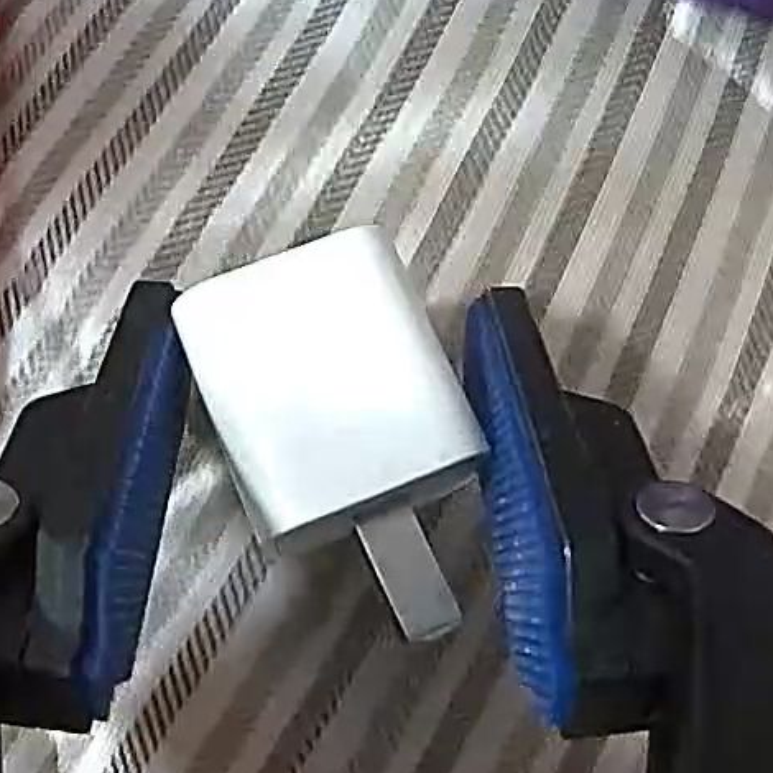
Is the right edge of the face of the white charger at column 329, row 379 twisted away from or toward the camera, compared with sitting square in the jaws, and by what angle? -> 3° toward the camera
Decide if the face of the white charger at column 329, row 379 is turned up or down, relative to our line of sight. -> up
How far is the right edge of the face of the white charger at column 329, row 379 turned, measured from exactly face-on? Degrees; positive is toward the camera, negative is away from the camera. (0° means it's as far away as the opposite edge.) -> 3
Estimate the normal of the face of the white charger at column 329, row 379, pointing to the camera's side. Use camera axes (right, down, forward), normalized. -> (0.00, -0.24, -0.97)
